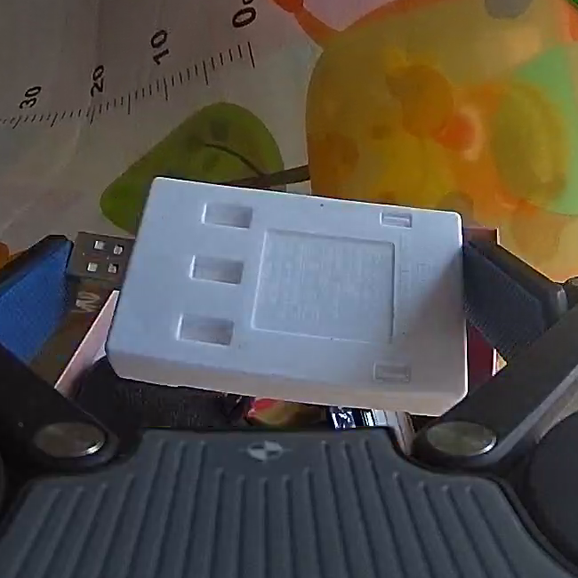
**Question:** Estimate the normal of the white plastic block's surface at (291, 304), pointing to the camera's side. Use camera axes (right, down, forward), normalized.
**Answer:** [0.06, -0.48, -0.87]

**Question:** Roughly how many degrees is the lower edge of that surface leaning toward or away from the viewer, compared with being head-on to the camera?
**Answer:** toward by 28 degrees

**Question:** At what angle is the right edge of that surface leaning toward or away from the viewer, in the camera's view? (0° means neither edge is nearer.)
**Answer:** away by 4 degrees

